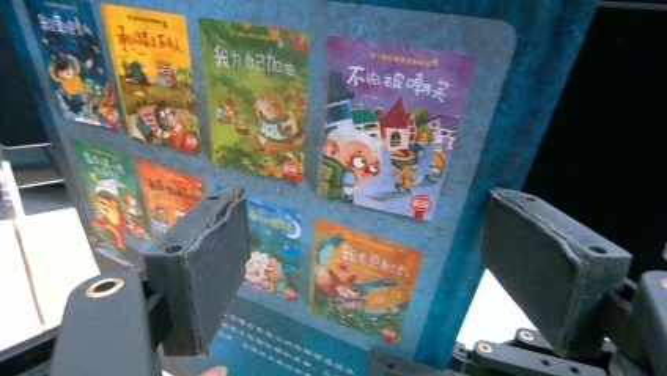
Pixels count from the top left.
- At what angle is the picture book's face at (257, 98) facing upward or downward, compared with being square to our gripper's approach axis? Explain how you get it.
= Normal (right, down, forward): (-0.37, 0.37, -0.85)
Fingers: (0.00, -0.30, 0.96)
Result: 6 degrees downward.
